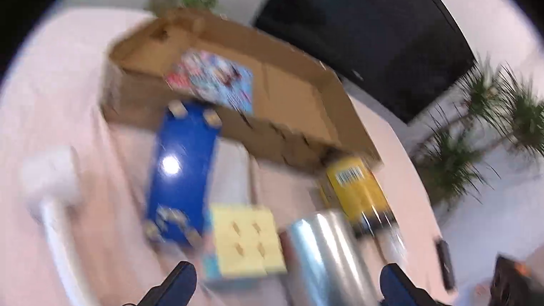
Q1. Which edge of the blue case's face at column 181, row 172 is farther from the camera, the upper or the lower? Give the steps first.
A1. Normal (right, down, forward): (0.49, -0.47, -0.73)
Result: The upper edge.

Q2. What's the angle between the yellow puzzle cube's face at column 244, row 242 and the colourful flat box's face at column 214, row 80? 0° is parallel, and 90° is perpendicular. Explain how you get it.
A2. Normal (right, down, forward): (0.51, -0.57, -0.64)
Other normal: (0.53, -0.61, -0.59)
Result: 4 degrees.

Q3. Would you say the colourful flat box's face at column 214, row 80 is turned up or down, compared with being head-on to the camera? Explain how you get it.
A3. Normal (right, down, forward): (0.53, -0.61, -0.59)
Result: Up.

